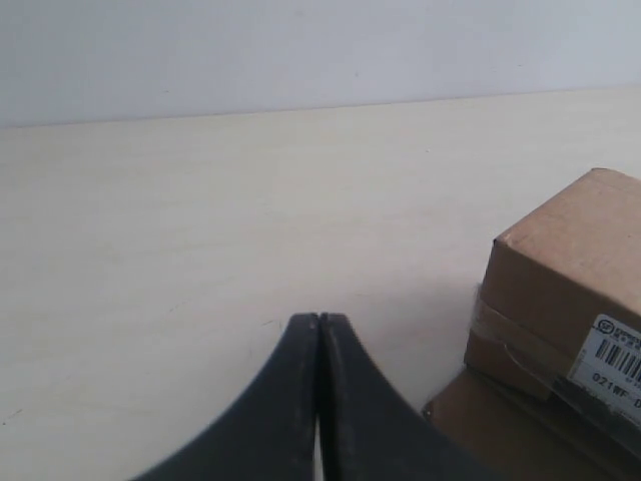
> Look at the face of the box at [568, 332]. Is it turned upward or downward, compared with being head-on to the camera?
Downward
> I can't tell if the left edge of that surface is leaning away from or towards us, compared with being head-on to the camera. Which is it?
Away from us
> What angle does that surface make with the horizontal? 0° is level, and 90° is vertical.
83°
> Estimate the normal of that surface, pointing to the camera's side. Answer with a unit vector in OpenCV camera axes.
(-0.74, 0.29, -0.61)
